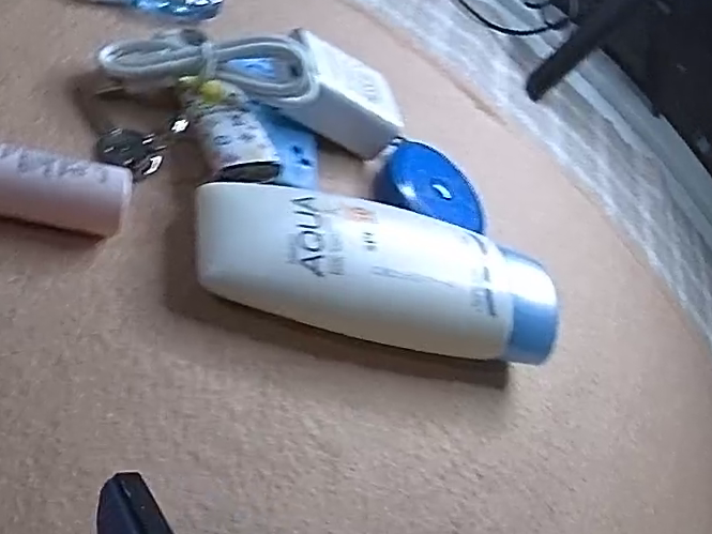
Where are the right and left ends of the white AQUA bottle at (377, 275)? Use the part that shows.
(559, 330) and (188, 228)
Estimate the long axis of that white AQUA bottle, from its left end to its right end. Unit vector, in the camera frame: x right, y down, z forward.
(0.87, 0.21, 0.44)
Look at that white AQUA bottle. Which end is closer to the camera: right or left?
Left
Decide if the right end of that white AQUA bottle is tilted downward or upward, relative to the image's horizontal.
Down
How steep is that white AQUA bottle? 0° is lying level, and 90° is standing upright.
4 degrees
